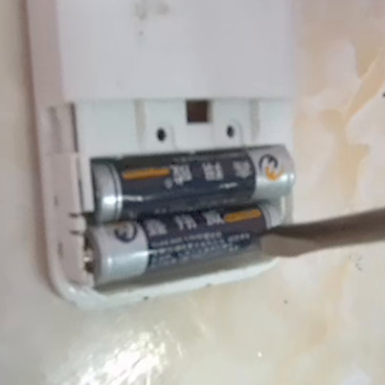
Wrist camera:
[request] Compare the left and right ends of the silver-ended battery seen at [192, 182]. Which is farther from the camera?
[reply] the right end
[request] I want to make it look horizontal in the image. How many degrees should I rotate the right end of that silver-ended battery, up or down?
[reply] turn it down by 6 degrees
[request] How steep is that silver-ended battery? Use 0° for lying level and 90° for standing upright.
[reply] 4 degrees
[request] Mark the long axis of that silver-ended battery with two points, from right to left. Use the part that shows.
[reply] [295, 172] and [89, 192]
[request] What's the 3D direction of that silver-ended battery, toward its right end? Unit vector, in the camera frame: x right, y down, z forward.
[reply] x=0.85, y=-0.09, z=0.53
